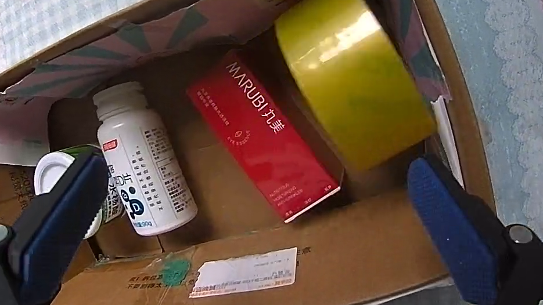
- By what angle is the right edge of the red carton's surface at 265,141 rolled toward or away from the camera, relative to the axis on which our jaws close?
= 16 deg toward
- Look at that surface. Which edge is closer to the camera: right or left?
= right
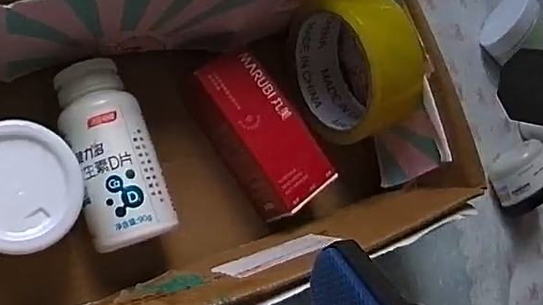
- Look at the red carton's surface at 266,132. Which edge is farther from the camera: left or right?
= right
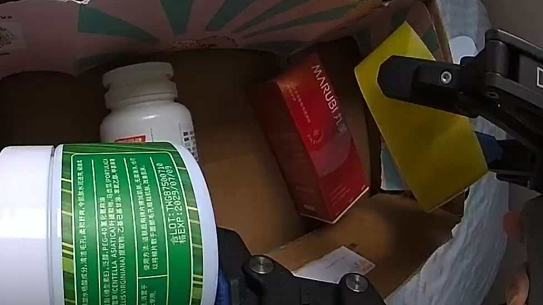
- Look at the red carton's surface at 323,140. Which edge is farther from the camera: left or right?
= right
